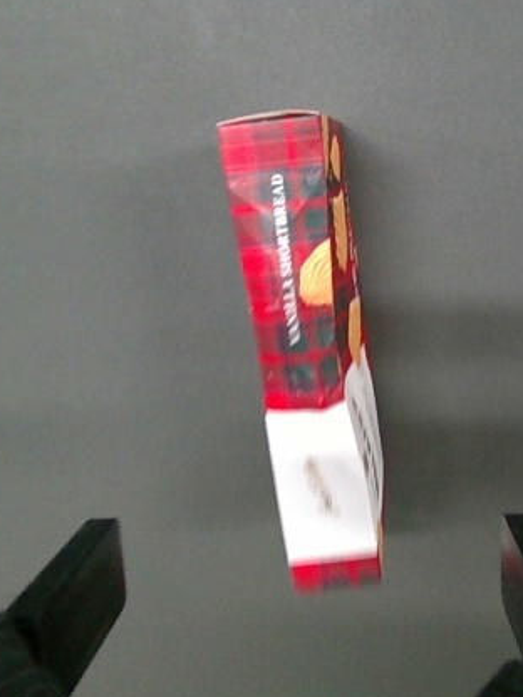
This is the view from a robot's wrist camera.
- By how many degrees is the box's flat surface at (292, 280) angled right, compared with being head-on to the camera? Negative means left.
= -2
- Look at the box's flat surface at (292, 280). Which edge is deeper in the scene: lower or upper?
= The lower edge.
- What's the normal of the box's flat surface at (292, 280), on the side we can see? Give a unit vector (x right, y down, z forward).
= [-0.07, 0.31, -0.95]
